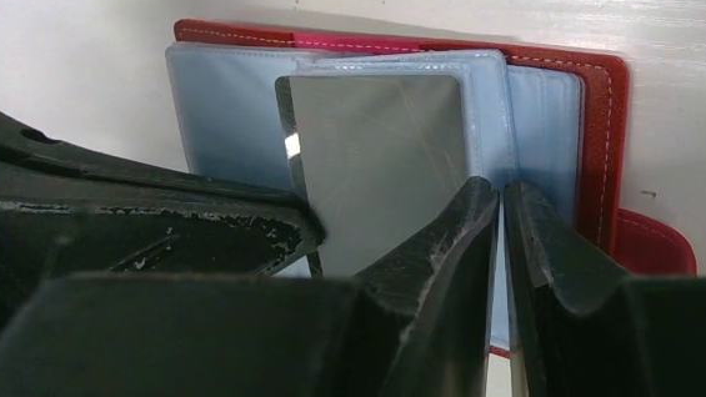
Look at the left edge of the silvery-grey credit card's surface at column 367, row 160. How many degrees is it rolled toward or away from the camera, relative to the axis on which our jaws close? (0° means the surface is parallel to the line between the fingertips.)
Away from the camera by 26°

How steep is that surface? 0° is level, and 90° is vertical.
4°

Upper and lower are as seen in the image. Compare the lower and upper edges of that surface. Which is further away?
The lower edge

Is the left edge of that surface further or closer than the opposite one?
Further

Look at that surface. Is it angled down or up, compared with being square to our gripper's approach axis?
Up

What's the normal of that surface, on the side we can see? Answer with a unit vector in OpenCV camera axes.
(-0.66, 0.36, -0.66)

